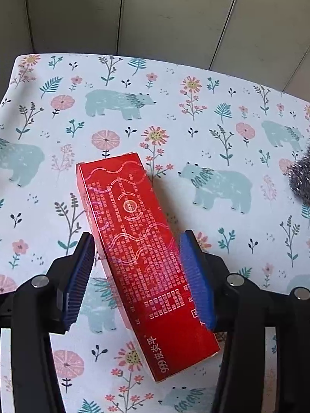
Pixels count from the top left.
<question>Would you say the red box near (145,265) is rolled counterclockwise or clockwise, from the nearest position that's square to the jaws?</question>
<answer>counterclockwise</answer>
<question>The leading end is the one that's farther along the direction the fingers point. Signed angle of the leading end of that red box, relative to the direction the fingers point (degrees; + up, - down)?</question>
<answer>48</answer>
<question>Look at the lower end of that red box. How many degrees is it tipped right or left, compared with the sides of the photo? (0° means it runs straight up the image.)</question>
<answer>19° right</answer>
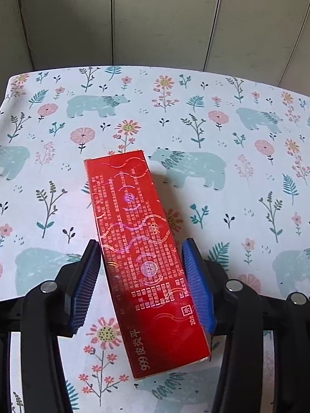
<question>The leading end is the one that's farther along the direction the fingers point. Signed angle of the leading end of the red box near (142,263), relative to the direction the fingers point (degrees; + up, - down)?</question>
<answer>41</answer>
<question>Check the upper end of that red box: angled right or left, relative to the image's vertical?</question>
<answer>left</answer>
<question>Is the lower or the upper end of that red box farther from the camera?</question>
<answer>upper</answer>
